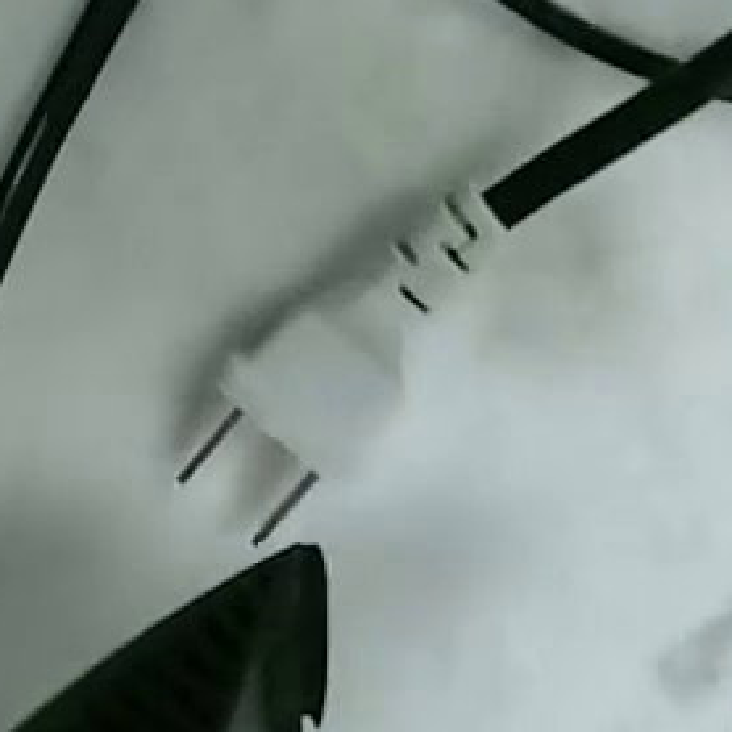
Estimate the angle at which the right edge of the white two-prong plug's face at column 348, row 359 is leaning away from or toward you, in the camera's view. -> 5 deg toward me
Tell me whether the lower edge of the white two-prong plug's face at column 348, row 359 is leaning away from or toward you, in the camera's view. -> away from me
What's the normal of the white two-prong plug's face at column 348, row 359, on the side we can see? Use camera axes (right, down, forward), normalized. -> x=-0.08, y=0.20, z=-0.98
